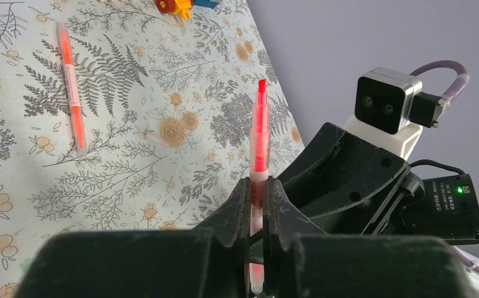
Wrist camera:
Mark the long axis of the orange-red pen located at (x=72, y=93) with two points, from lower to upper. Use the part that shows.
(x=82, y=155) and (x=61, y=23)
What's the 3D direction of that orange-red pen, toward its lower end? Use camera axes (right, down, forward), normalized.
(0.22, 0.96, -0.14)
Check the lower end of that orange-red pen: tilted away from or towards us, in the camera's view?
Towards
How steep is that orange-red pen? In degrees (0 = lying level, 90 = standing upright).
1°
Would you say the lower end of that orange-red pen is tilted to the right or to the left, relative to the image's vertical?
Right
